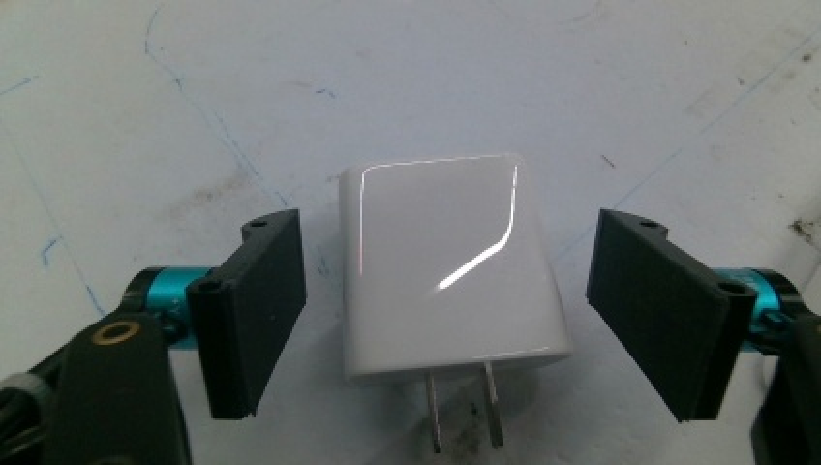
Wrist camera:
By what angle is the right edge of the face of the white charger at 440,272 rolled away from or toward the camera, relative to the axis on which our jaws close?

toward the camera by 1°

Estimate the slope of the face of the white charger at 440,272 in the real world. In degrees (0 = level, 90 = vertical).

1°

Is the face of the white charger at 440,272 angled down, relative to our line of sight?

no

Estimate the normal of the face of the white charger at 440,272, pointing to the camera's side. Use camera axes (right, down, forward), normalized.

[-0.01, -0.41, -0.91]

